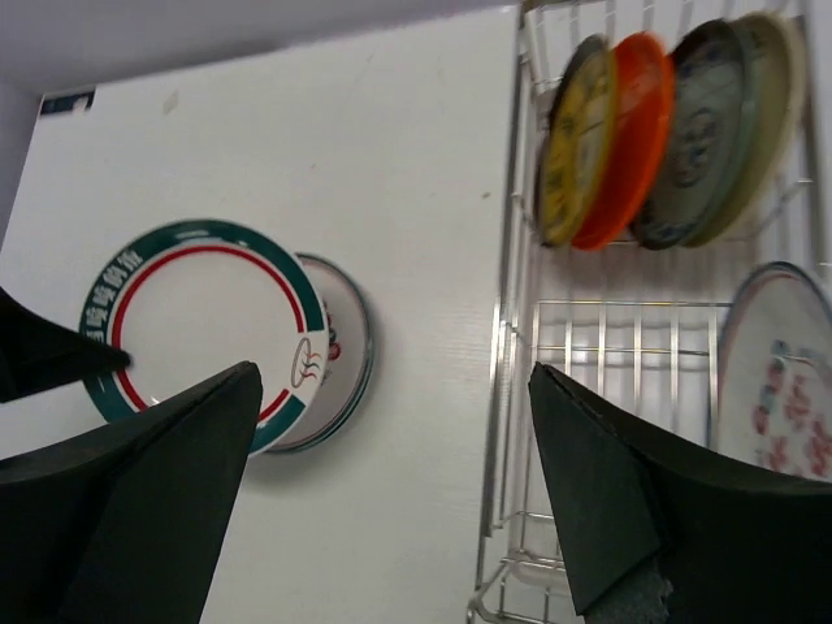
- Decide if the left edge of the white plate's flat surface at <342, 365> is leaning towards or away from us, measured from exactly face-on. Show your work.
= Normal (right, down, forward): [-0.43, -0.27, -0.86]
Result: away
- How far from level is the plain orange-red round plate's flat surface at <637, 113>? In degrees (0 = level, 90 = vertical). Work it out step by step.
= Normal (right, down, forward): [-0.98, -0.14, -0.16]
Up: [-0.32, -0.25, -0.91]
Result: 60°
